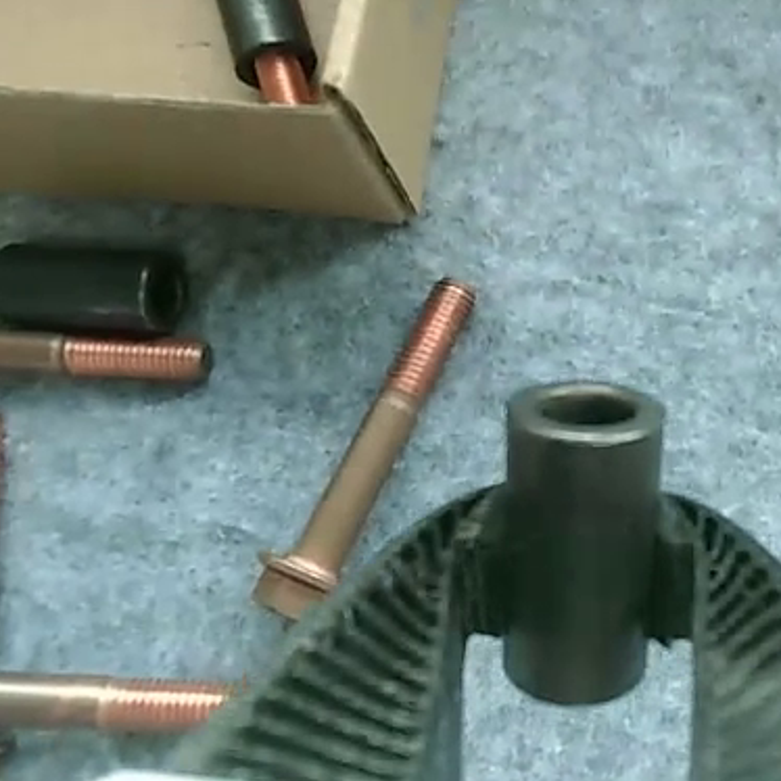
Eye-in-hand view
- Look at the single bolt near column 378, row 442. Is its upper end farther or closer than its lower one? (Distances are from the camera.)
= farther
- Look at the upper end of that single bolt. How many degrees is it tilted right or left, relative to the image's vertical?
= right by 28 deg
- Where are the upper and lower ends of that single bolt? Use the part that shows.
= column 462, row 282 and column 285, row 617
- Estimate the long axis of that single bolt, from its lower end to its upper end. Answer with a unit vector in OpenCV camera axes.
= x=0.44, y=-0.87, z=0.21
